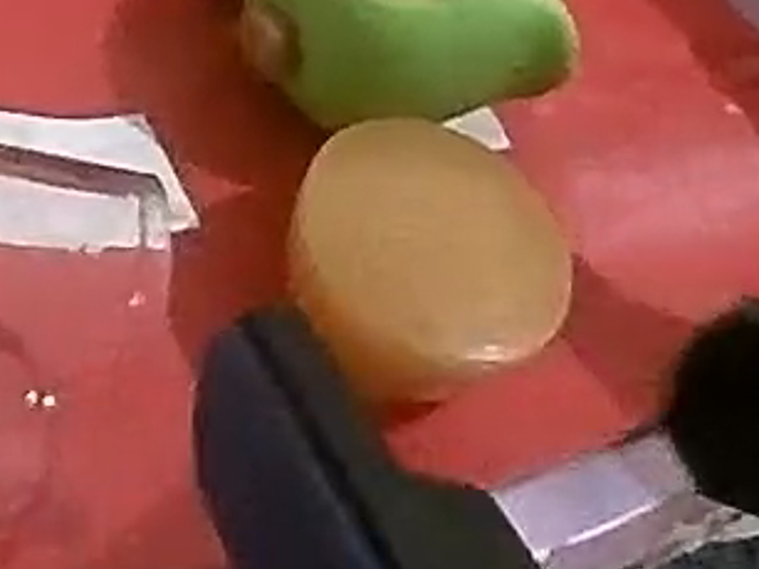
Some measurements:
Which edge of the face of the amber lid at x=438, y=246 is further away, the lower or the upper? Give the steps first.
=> Normal (right, down, forward): x=0.42, y=-0.50, z=-0.76
Result: upper
